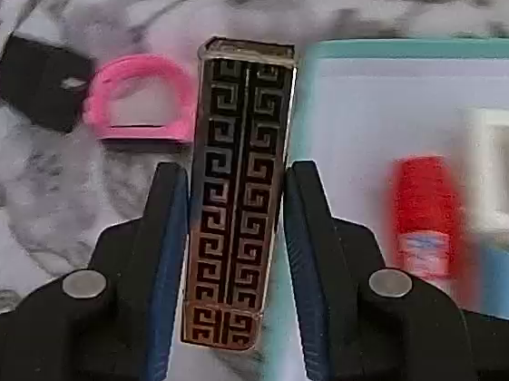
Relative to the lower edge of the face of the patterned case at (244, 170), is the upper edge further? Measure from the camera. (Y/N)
N
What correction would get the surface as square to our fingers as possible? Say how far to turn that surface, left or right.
Turn it right by 4 degrees
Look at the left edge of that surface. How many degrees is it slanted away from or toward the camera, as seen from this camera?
Away from the camera by 3 degrees
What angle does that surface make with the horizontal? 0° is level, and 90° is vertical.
35 degrees
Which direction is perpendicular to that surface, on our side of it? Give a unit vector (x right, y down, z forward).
[-0.03, 0.34, -0.94]
